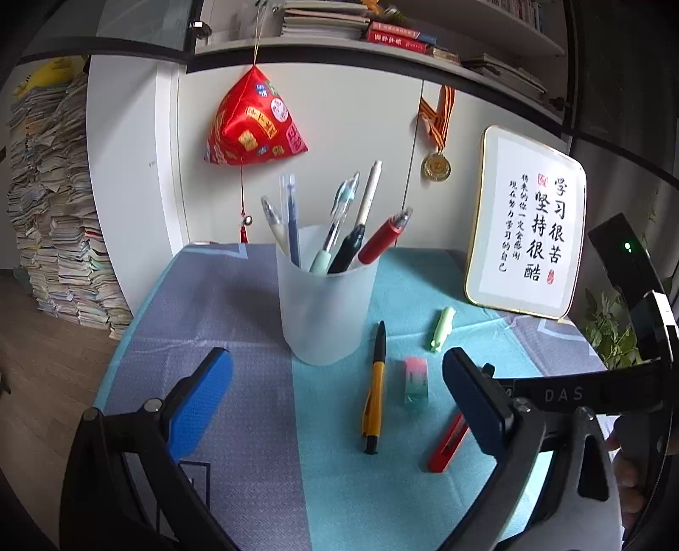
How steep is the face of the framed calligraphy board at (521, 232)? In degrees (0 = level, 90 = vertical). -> 64 degrees.
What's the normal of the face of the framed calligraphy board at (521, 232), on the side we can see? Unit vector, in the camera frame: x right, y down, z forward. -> x=-0.14, y=0.13, z=-0.98
